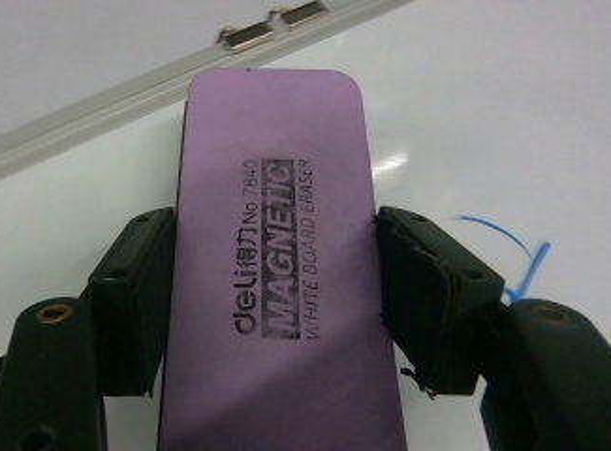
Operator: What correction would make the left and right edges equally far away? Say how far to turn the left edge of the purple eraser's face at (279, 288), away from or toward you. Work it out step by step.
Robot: Normal (right, down, forward): x=0.17, y=-0.39, z=-0.91
Result: turn it away from me by 7°
